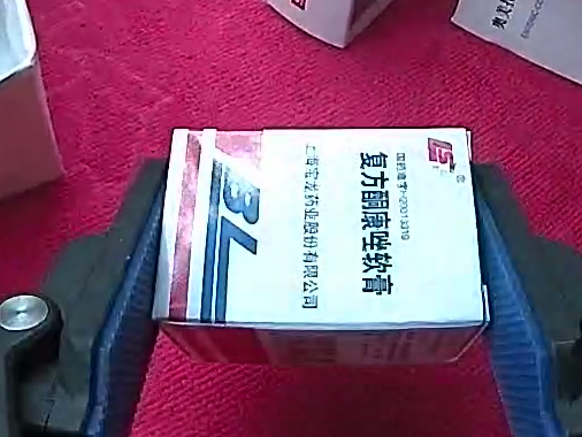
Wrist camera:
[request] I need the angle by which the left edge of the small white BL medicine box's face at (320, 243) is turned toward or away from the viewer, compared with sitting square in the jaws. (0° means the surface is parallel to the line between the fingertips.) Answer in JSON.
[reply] {"direction": "away", "degrees": 2}
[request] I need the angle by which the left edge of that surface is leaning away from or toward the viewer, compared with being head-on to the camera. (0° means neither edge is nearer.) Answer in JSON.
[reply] {"direction": "away", "degrees": 1}
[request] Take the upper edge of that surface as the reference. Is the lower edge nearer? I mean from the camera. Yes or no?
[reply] yes
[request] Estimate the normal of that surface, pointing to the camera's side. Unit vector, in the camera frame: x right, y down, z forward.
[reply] [-0.05, -0.36, -0.93]
